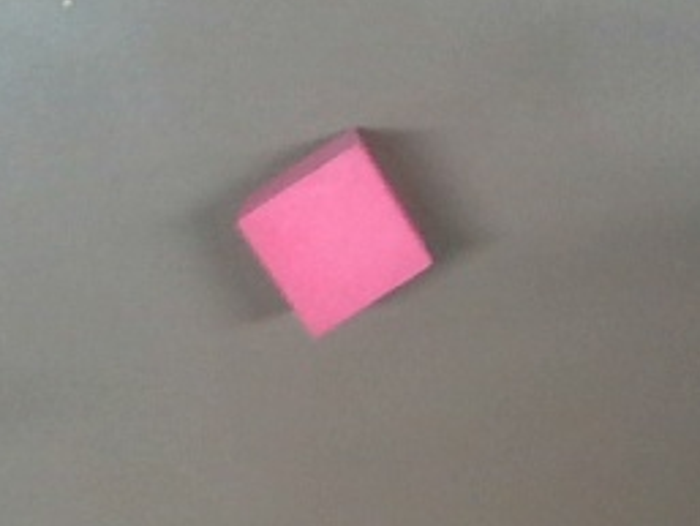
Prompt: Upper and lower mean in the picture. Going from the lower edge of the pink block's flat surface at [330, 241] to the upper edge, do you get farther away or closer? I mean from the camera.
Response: Closer.

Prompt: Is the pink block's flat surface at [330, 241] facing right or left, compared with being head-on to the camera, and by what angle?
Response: 0 degrees.

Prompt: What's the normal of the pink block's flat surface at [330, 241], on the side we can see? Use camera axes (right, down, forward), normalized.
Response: x=0.01, y=0.23, z=-0.97

